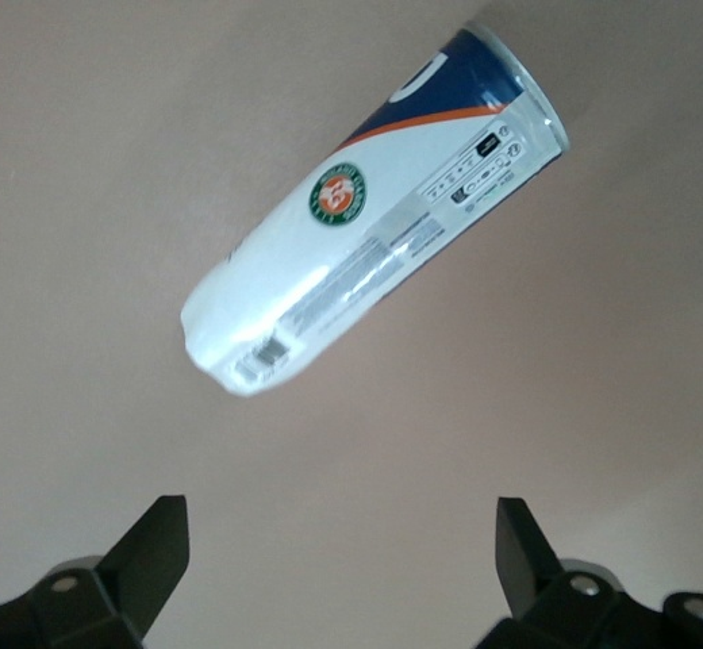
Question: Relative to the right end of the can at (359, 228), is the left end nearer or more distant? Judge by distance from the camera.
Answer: More distant

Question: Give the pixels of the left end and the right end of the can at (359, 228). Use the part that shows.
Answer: (205, 373) and (526, 71)

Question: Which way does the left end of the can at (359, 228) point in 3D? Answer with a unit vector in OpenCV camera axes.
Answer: (-0.71, 0.62, 0.33)

